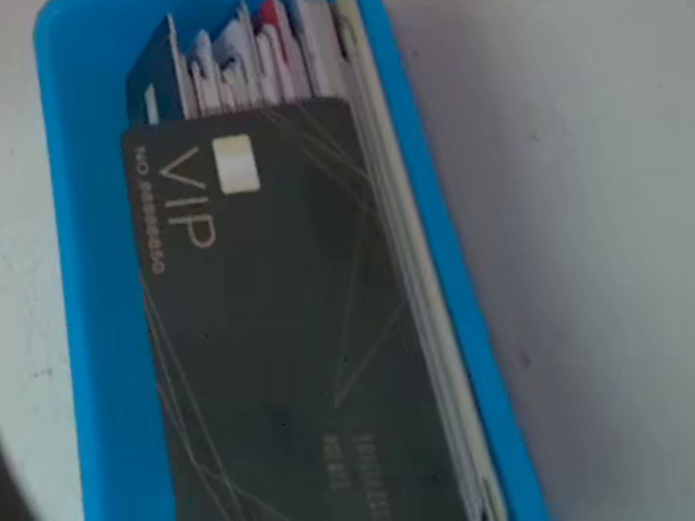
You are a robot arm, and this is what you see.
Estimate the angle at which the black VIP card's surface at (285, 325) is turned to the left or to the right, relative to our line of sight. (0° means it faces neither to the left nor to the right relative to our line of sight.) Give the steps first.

Normal (right, down, forward): [-0.22, -0.12, -0.97]
Result: 16 degrees left

